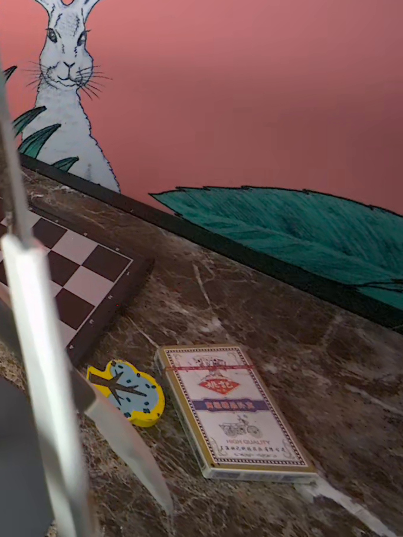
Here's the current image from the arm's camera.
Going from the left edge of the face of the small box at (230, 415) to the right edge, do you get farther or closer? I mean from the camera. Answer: farther
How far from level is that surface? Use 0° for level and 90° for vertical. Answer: 1°
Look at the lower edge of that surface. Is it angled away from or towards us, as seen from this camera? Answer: towards us
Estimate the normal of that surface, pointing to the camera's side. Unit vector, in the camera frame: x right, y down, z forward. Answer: x=0.22, y=-0.58, z=-0.78
